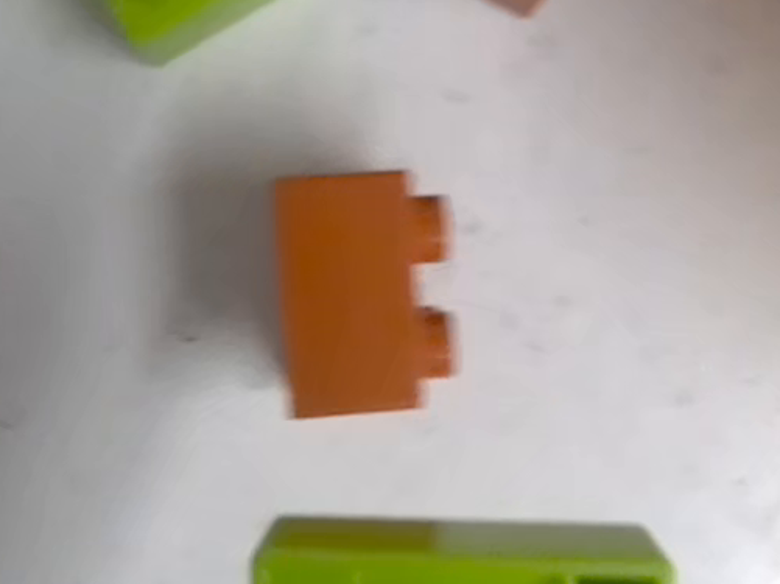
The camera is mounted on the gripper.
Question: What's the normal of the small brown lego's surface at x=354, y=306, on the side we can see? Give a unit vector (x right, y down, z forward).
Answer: [0.04, 0.02, -1.00]

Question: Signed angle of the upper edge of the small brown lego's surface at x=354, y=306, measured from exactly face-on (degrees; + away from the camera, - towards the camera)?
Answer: -2

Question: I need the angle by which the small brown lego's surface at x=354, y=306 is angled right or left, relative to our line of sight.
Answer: 0°.

